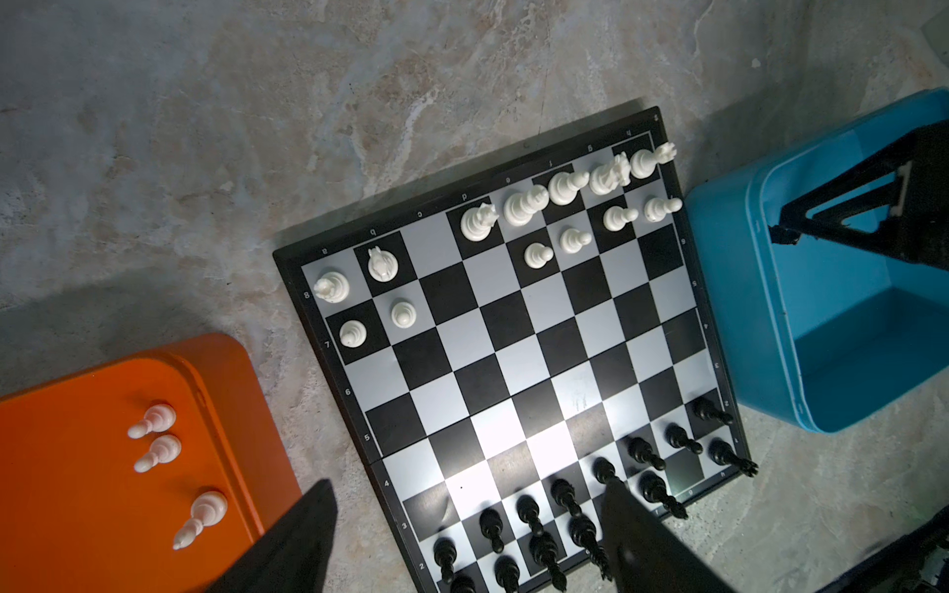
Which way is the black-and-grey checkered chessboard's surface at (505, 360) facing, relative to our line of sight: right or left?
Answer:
right
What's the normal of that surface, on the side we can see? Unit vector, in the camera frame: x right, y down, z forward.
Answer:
[0.19, 0.05, -0.98]
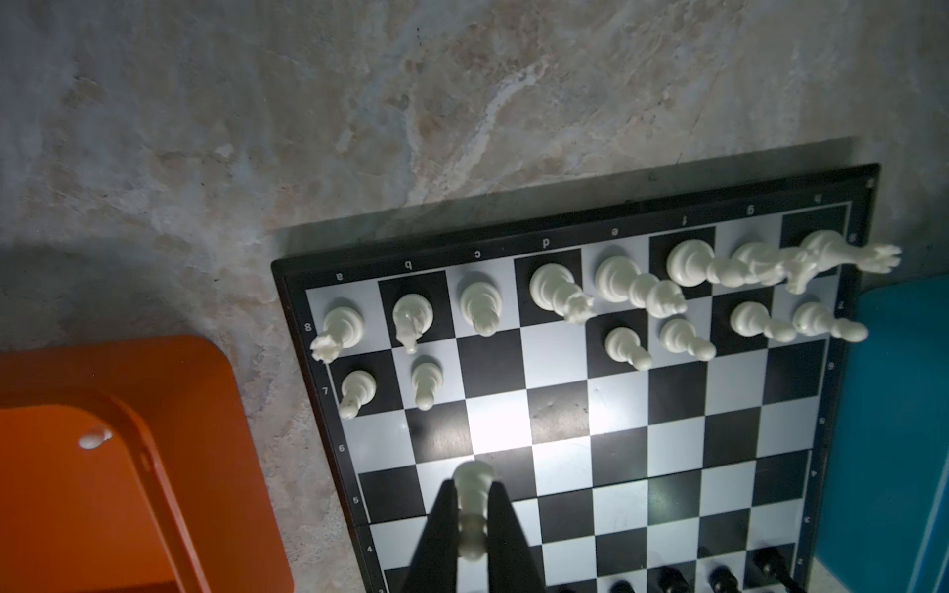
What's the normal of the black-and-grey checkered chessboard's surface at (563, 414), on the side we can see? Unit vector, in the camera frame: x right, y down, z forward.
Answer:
[0.07, 0.25, -0.97]
